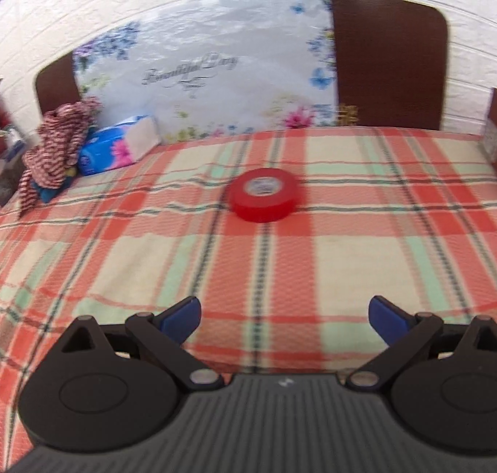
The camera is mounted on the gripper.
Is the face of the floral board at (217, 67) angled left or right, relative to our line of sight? Left.
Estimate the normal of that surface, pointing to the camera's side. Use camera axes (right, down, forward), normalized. x=-0.11, y=0.64, z=-0.76
